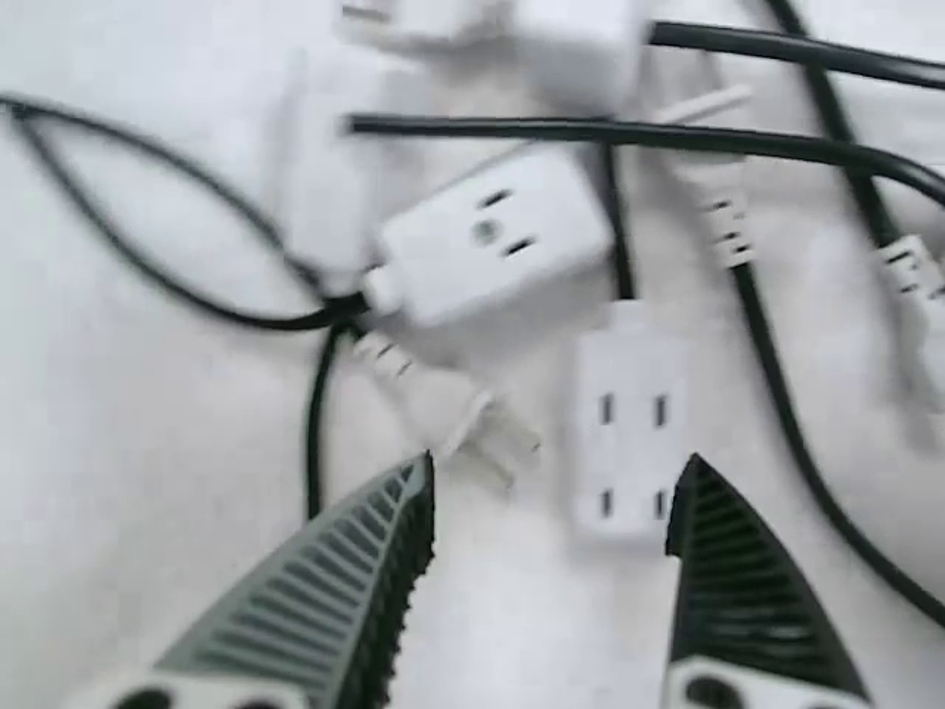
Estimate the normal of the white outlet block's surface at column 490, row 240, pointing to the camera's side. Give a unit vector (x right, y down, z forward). [-0.07, 0.14, -0.99]
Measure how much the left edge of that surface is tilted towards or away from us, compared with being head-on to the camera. away from us by 2 degrees
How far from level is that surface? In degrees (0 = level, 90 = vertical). 6 degrees
